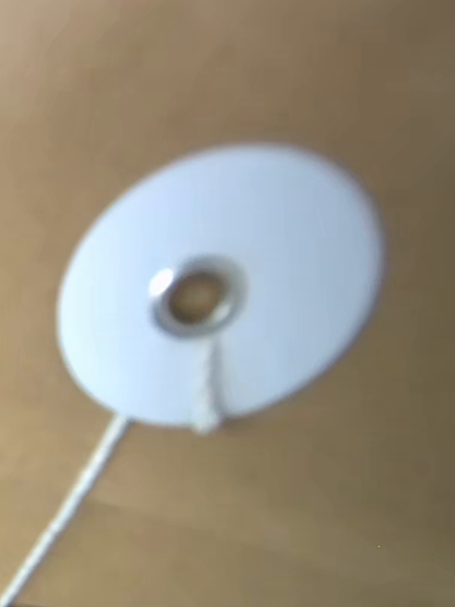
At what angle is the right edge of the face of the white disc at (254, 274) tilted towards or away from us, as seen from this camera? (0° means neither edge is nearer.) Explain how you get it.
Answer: Normal (right, down, forward): (0.24, 0.27, -0.93)
Result: 16° away.
